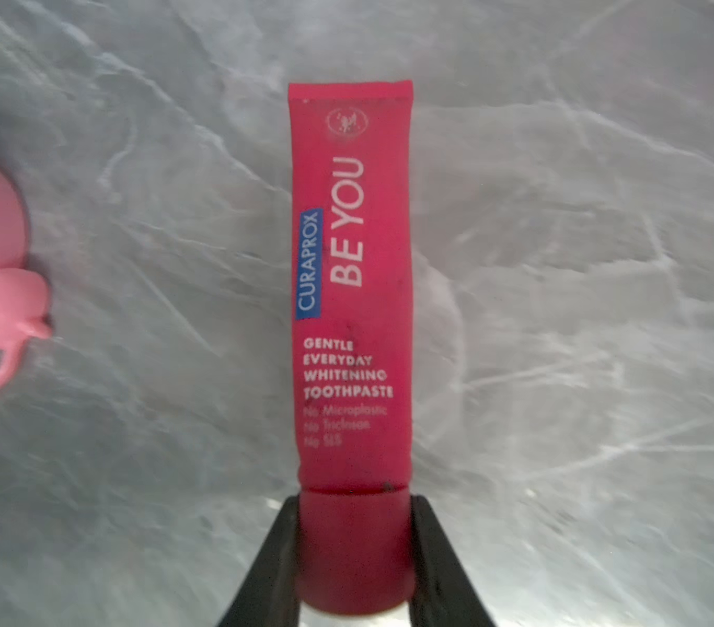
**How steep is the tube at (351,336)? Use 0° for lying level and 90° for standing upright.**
1°

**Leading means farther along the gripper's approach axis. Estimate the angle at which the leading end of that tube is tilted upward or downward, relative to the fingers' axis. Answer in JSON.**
{"direction": "up", "degrees": 52}

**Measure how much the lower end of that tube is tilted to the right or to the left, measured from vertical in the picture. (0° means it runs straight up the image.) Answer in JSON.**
{"direction": "none", "degrees": 0}

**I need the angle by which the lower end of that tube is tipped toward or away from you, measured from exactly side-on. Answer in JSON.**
{"direction": "toward", "degrees": 12}

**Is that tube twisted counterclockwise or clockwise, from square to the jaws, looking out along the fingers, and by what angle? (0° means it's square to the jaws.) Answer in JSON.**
{"direction": "none", "degrees": 0}

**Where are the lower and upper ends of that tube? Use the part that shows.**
(351,615) and (350,80)

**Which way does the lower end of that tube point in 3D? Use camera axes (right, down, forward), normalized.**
(0.01, 0.98, -0.19)

